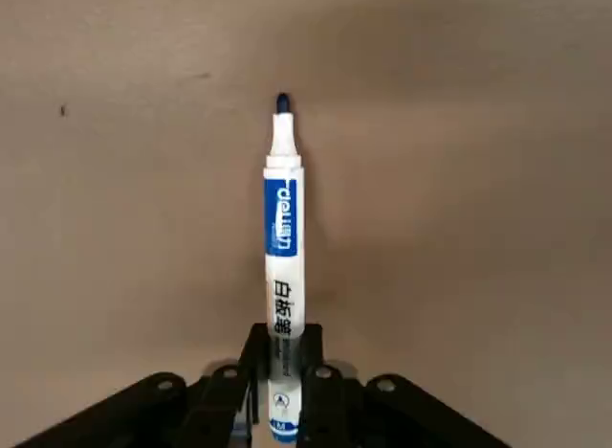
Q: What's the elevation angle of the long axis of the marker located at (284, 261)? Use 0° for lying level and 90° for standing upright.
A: 15°
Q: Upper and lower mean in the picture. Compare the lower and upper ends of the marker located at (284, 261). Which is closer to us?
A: upper
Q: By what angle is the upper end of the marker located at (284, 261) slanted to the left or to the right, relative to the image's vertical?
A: 0°
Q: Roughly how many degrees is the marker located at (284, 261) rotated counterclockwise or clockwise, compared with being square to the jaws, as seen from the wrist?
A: 1° CW
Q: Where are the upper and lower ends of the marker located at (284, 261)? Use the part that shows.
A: (283, 94) and (285, 443)
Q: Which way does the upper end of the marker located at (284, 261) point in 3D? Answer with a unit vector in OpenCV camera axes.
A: (0.00, -0.99, -0.15)
